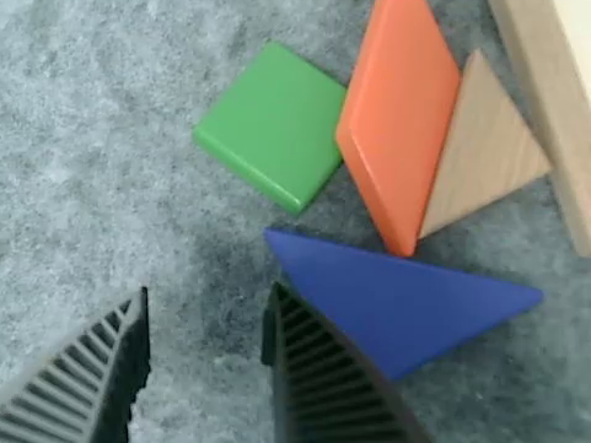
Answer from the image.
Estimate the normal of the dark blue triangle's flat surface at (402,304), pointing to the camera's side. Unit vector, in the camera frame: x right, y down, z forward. x=-0.04, y=-0.15, z=-0.99
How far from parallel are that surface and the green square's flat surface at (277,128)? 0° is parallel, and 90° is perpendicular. 5 deg
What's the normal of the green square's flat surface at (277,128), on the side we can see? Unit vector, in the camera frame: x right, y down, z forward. x=0.02, y=-0.21, z=-0.98
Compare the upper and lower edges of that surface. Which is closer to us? lower
